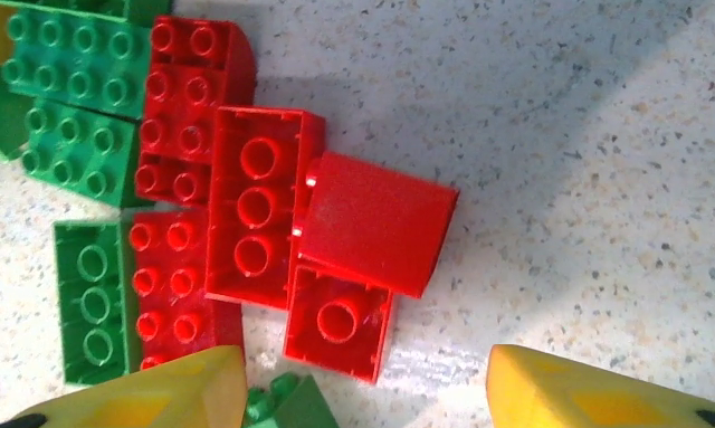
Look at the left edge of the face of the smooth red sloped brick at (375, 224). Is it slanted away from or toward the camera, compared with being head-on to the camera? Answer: Away.
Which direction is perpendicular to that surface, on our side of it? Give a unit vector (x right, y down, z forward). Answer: [-0.27, 0.09, -0.96]
